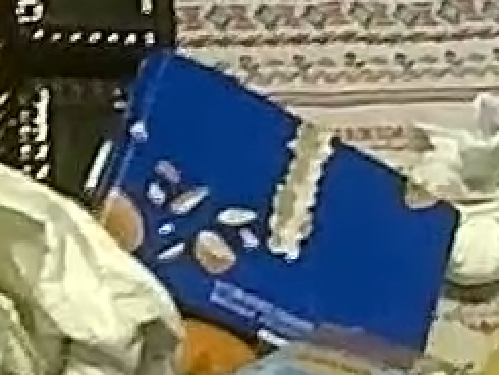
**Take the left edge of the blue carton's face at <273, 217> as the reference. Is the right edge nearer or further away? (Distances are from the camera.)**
further away

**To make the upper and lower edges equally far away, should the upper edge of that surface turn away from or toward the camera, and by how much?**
turn it toward the camera by 18 degrees

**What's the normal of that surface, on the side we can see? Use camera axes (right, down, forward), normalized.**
[0.40, -0.30, -0.87]

